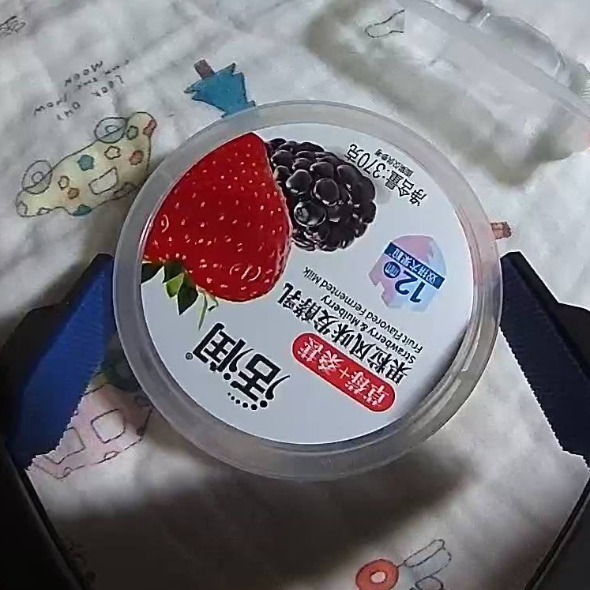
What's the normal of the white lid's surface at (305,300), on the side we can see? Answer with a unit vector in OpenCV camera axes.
x=0.03, y=-0.15, z=-0.99
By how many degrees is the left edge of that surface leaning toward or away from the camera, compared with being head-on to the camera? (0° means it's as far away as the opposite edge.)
toward the camera by 3°
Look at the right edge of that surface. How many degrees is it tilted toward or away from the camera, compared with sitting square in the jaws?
away from the camera by 2°
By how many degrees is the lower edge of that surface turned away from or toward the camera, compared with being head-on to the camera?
toward the camera by 8°
